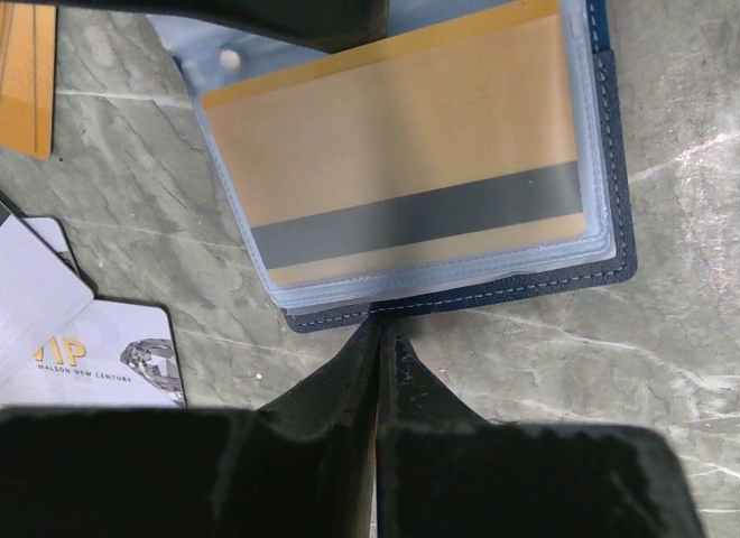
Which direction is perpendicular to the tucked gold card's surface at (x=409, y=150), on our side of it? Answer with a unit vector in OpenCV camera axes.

x=-0.19, y=0.46, z=-0.87

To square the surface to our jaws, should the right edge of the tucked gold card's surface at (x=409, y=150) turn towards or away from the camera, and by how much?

Turn it away from the camera by 7 deg

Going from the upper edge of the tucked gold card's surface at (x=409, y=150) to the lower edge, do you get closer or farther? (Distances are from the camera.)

Farther

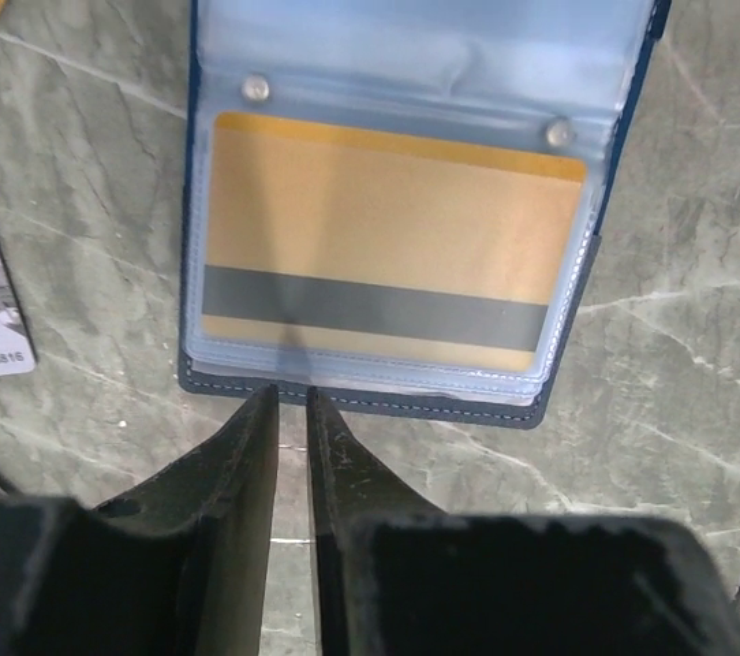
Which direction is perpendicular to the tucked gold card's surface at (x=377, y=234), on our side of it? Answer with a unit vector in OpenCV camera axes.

x=0.08, y=0.37, z=-0.93

